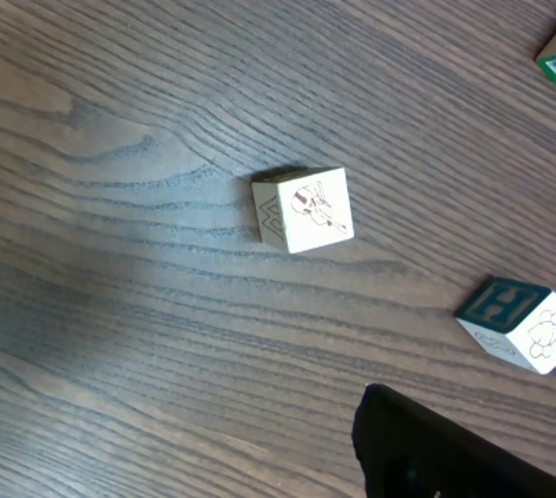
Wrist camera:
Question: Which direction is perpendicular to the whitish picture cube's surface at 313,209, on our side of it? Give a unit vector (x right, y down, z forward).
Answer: [0.41, 0.14, -0.90]

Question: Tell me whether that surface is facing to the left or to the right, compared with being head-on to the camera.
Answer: to the right

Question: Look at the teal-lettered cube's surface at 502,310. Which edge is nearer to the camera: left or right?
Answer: the right edge

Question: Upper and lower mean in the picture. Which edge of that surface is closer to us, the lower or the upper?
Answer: the lower edge

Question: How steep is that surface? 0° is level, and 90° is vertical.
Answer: 87 deg

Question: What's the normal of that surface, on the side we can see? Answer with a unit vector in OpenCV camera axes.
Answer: [-0.58, -0.68, -0.45]

